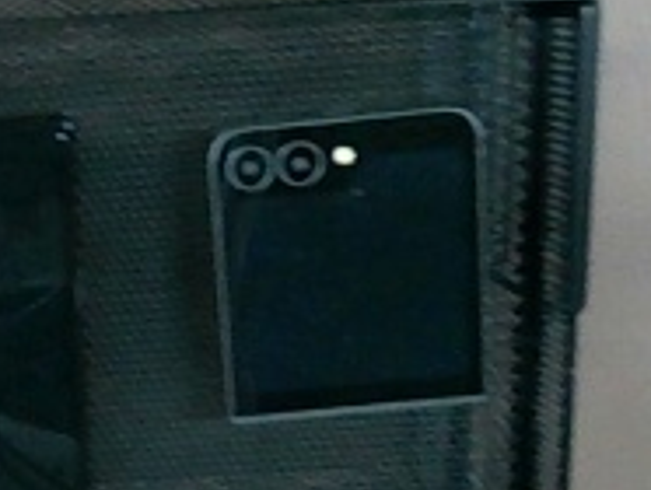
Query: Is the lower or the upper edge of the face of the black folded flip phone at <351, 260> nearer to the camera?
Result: upper
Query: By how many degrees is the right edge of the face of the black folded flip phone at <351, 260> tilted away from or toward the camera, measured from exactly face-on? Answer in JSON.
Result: {"direction": "away", "degrees": 10}
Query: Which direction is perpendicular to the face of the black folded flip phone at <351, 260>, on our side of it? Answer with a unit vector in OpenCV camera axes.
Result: [0.15, 0.22, -0.96]
